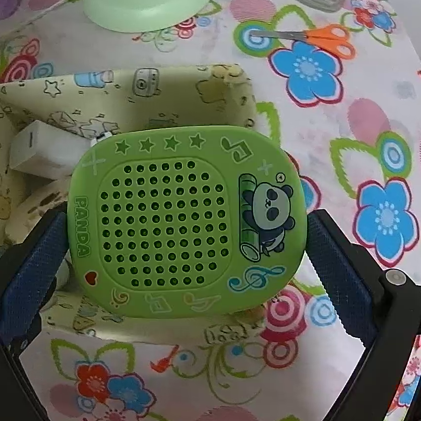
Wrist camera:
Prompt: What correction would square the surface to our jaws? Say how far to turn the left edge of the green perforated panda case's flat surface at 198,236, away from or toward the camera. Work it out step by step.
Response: Normal (right, down, forward): (0.05, -0.02, -1.00)
Line between the fingertips: (1.00, -0.01, 0.08)
Result: Turn it toward the camera by 1°.

